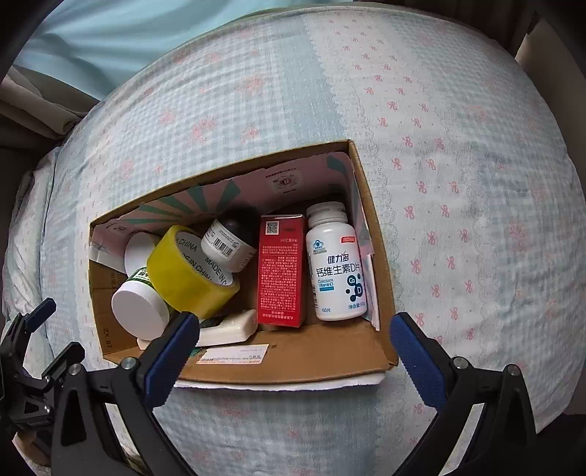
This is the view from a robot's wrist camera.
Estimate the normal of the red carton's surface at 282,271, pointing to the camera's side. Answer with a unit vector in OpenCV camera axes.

[-0.20, -0.11, -0.97]

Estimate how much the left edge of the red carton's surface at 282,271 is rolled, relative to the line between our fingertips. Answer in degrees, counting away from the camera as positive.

12

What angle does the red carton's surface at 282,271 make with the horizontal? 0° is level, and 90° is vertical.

2 degrees.

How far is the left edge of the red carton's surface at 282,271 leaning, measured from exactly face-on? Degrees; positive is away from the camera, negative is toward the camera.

14

